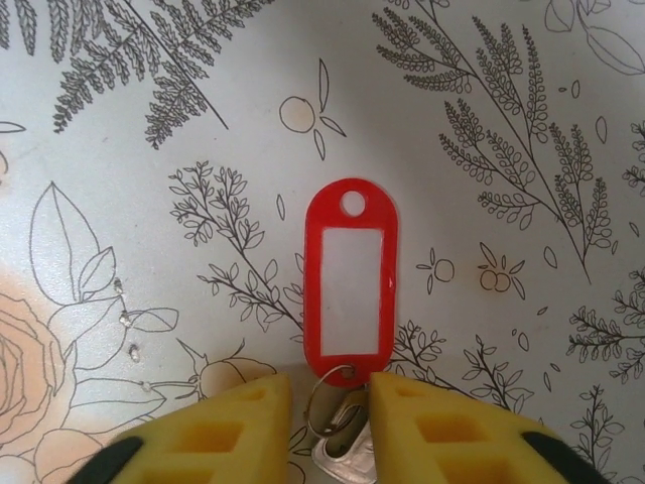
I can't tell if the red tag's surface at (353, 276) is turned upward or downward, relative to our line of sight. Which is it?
Downward
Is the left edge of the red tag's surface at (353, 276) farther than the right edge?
No
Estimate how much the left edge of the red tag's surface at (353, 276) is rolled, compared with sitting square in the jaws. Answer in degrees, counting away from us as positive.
-10
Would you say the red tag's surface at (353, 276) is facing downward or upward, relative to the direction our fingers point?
Upward
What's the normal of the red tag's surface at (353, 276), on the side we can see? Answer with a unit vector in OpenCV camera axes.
[0.17, 0.08, -0.98]
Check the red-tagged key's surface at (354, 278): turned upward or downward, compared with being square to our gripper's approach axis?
Upward
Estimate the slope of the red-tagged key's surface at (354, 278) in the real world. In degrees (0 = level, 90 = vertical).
0 degrees
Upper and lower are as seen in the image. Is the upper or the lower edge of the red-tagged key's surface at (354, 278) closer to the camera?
The upper edge
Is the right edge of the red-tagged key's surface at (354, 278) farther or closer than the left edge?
Farther
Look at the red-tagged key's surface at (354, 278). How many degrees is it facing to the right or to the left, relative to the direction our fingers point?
11 degrees to the right
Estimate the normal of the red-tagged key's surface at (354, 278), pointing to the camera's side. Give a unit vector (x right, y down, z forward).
[0.17, 0.08, -0.98]
